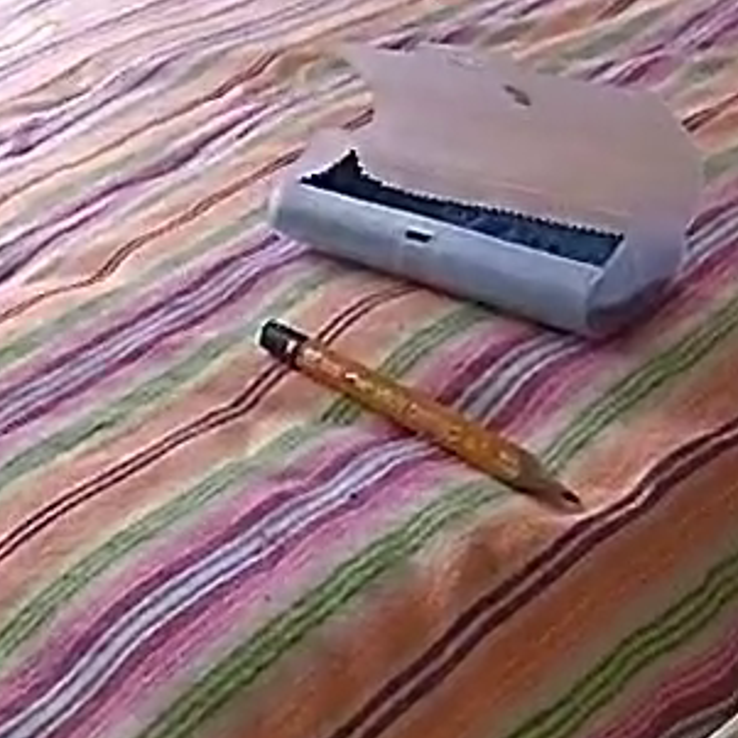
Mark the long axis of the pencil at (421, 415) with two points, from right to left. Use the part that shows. (579, 501) and (259, 333)
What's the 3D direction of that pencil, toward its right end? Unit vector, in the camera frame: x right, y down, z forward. (0.64, 0.29, -0.71)
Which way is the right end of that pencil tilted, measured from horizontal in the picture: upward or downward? downward
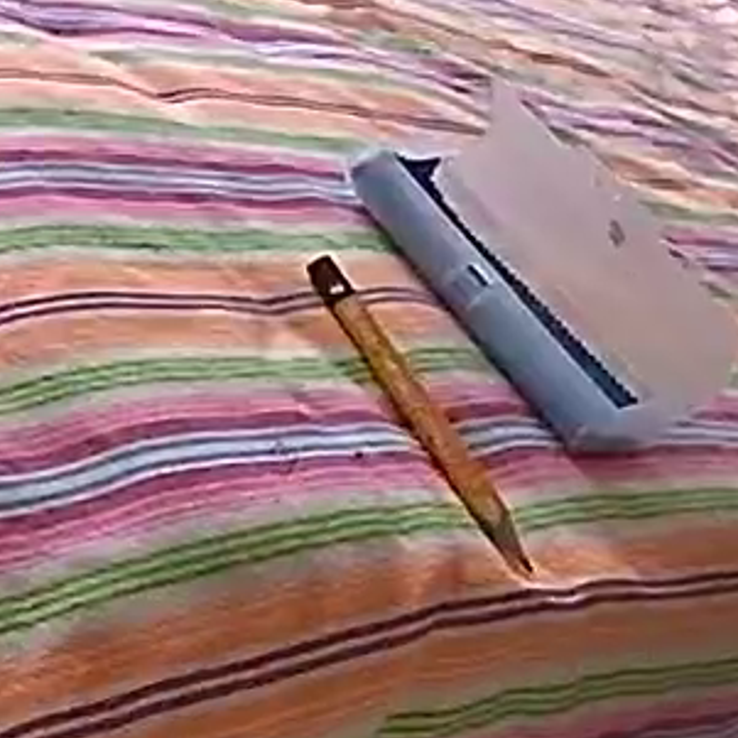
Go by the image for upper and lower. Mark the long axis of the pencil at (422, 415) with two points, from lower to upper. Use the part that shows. (533, 571) and (310, 261)
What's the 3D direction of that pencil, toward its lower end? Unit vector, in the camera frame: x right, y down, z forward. (0.49, 0.69, -0.54)
